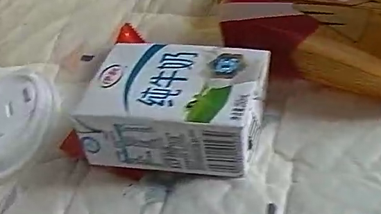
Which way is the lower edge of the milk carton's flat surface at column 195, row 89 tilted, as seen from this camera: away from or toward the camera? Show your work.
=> Normal (right, down, forward): (-0.14, -0.73, -0.67)
Result: toward
